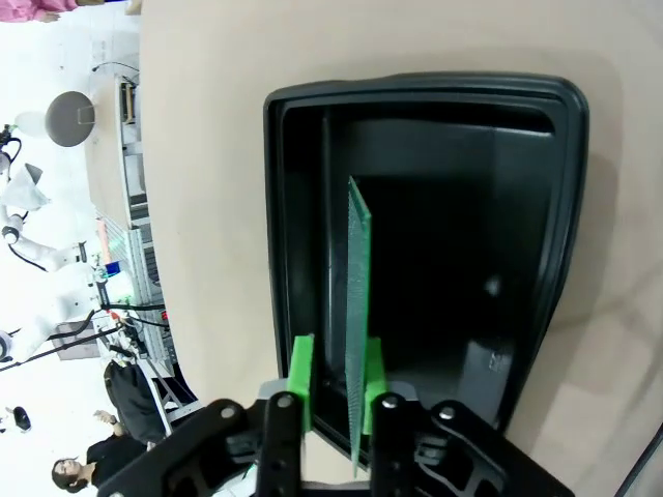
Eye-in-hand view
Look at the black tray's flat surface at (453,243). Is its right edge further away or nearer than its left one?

Nearer

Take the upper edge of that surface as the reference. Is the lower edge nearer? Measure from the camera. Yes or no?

No

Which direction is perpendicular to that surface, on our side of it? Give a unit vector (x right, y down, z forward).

(-0.72, 0.22, -0.65)

